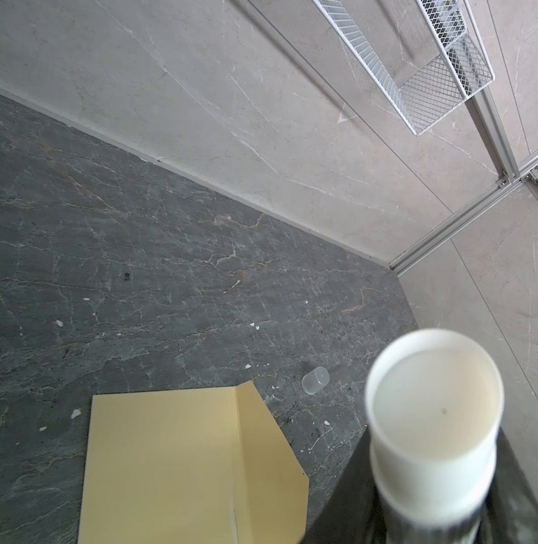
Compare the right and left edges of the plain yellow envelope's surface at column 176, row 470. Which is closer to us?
left

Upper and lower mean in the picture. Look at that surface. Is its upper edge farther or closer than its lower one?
farther

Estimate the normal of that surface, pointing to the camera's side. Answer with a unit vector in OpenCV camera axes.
[0.59, -0.53, -0.61]

